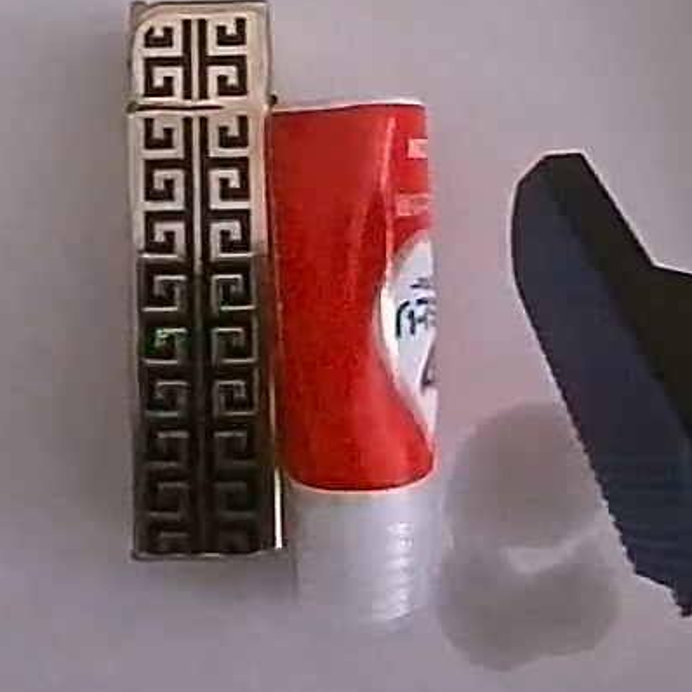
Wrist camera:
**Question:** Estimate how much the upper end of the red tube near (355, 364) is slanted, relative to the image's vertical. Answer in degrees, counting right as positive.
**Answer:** -2

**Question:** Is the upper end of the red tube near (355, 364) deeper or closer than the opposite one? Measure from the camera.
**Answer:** closer

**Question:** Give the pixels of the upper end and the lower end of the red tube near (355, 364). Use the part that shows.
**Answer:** (345, 104) and (359, 620)

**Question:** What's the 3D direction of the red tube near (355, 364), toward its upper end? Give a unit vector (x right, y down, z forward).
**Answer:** x=-0.04, y=-0.98, z=-0.20

